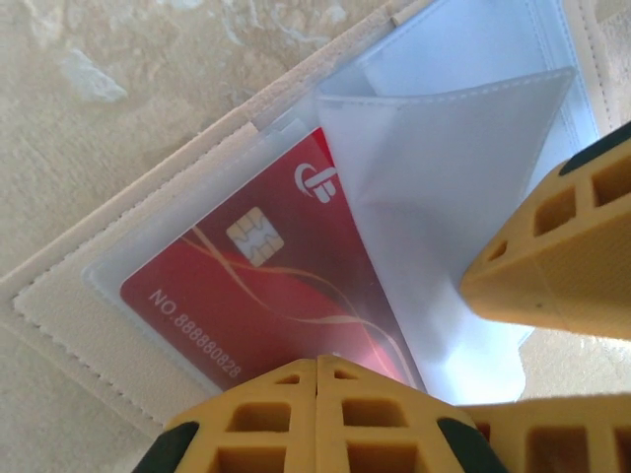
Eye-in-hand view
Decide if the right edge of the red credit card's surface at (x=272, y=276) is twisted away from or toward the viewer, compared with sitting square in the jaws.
away from the viewer
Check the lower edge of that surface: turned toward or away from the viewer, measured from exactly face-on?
away from the viewer
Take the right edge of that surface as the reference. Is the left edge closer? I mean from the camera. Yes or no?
yes
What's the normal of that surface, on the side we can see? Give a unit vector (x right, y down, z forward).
x=0.29, y=0.16, z=-0.94
